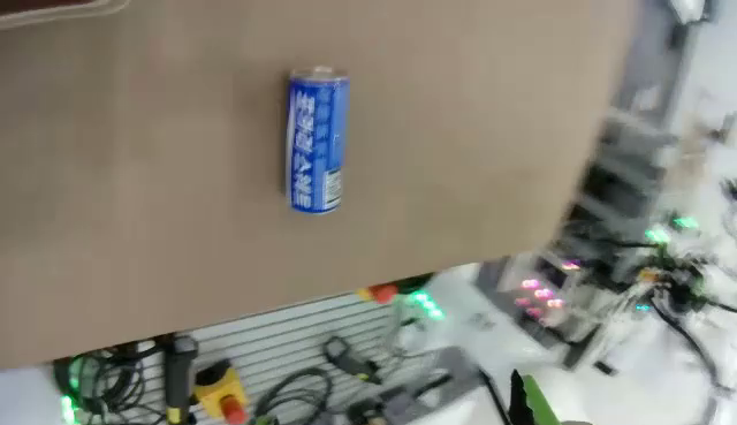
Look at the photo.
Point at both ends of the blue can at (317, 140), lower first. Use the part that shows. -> (314, 213) and (321, 67)
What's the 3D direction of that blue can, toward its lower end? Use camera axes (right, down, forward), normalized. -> x=-0.09, y=0.87, z=0.48
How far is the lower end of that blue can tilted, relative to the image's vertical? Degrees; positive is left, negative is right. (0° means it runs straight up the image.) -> 3
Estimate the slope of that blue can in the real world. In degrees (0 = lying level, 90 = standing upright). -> 1°
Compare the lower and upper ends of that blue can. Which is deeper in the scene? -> The lower end
